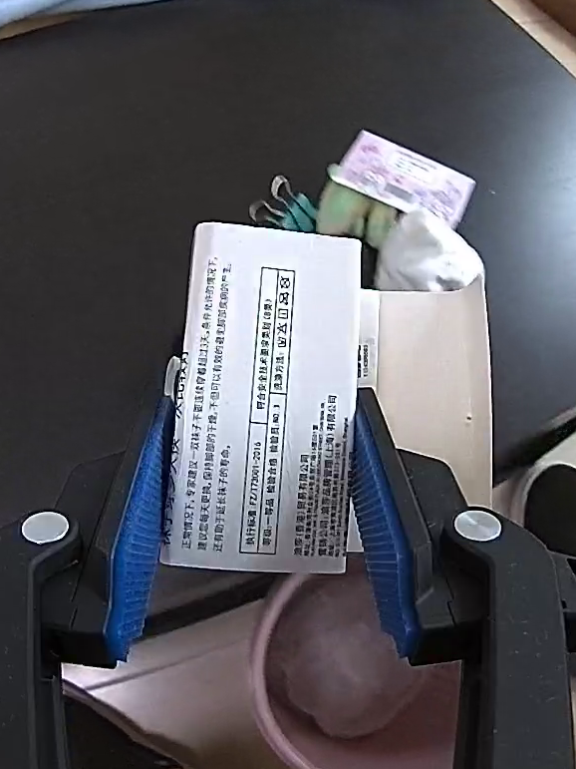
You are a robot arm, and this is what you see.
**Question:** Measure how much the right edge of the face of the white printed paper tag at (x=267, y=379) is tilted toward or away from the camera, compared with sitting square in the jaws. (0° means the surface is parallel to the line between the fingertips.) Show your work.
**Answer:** Normal (right, down, forward): [0.27, -0.19, -0.94]
Line between the fingertips: [1.00, 0.00, 0.06]
Result: away by 12°

